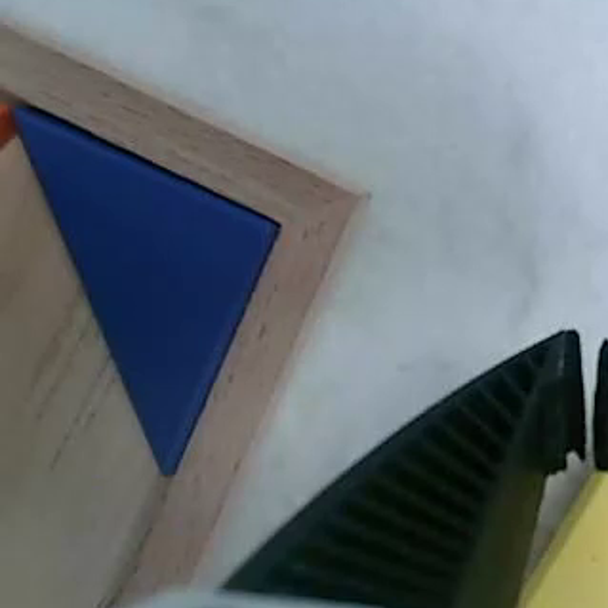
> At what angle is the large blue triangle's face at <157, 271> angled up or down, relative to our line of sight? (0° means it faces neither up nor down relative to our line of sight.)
Down by 9°.
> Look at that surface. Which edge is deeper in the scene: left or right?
Left.
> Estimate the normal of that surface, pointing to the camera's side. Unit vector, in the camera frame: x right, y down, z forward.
(-0.38, 0.17, -0.91)
